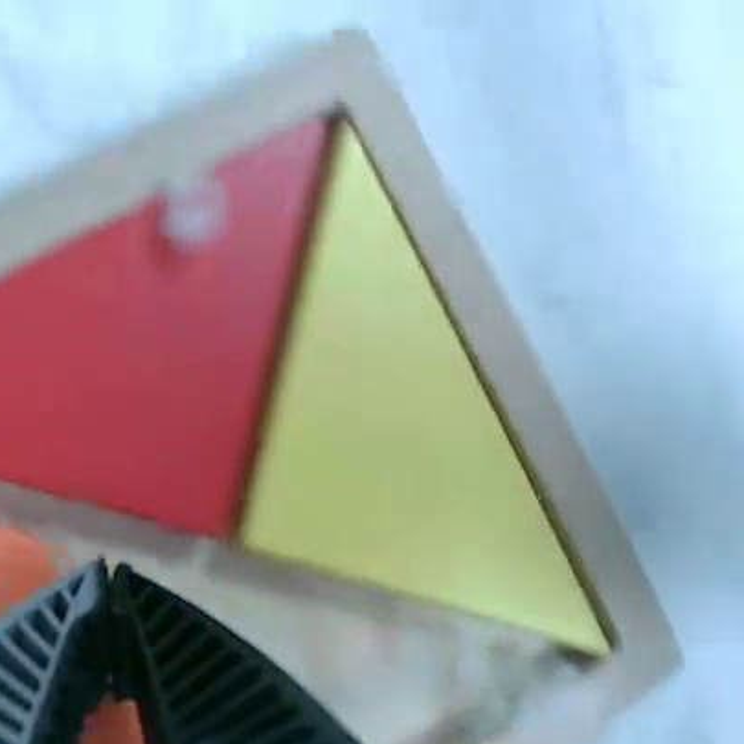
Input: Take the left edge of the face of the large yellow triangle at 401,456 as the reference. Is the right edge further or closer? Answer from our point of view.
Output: Further
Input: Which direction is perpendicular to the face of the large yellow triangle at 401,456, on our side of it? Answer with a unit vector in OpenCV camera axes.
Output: x=0.45, y=-0.10, z=-0.89
